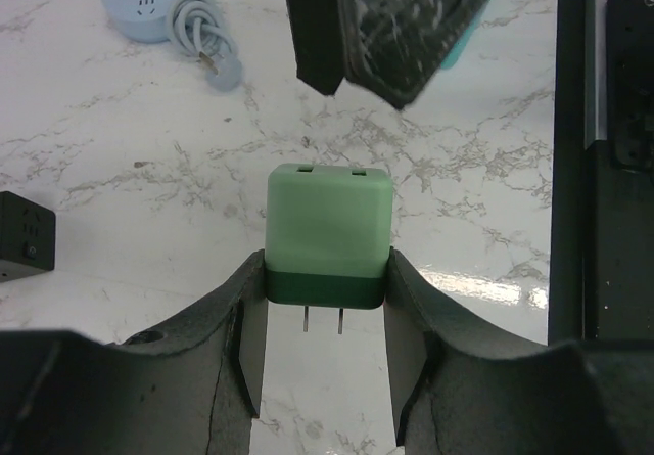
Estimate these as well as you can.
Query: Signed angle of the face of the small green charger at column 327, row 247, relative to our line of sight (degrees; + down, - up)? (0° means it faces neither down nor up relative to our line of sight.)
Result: 20
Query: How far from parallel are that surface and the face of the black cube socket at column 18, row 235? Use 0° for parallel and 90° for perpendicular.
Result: 85 degrees
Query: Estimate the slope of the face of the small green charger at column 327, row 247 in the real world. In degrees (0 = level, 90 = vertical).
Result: 34 degrees
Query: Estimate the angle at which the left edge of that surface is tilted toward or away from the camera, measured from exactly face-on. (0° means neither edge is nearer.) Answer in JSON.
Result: {"direction": "away", "degrees": 3}
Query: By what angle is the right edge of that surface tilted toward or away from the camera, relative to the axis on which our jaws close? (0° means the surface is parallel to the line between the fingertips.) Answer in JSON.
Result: {"direction": "toward", "degrees": 2}
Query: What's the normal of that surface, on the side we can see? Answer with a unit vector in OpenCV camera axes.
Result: (-0.05, 0.29, -0.95)
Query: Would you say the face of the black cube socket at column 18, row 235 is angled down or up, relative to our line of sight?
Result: up
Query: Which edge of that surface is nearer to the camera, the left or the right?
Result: left
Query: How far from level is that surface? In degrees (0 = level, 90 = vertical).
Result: 89 degrees
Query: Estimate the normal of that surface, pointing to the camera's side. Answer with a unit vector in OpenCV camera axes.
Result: (0.98, -0.20, -0.03)
